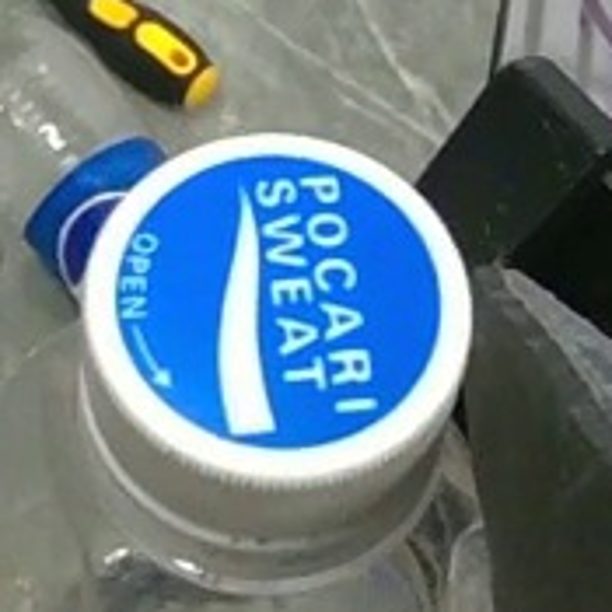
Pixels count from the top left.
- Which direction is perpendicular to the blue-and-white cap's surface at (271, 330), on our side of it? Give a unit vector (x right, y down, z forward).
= [0.11, -0.39, -0.91]
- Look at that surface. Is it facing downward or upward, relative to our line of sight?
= Upward.
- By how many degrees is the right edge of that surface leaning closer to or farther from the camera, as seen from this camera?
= 6° farther from the camera.
